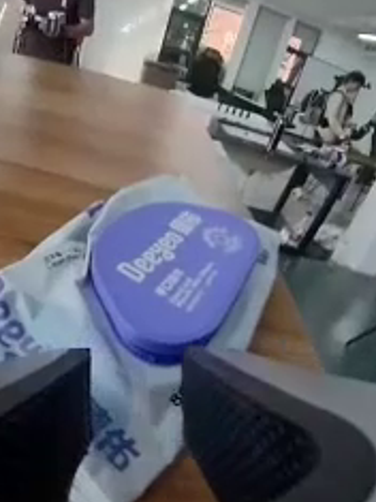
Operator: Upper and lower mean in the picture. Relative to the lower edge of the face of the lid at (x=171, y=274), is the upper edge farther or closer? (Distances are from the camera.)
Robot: Farther
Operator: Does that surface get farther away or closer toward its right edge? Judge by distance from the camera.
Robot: Farther away
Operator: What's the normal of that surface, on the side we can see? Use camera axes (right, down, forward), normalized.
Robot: x=0.30, y=-0.67, z=-0.68
